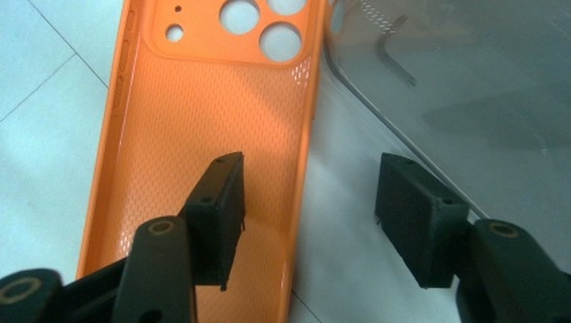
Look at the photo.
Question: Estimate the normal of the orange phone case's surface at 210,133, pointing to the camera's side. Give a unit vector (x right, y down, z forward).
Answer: [-0.04, -0.10, -0.99]

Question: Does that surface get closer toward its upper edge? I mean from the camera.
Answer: no

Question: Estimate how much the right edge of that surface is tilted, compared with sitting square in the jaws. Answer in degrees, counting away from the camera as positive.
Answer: -3

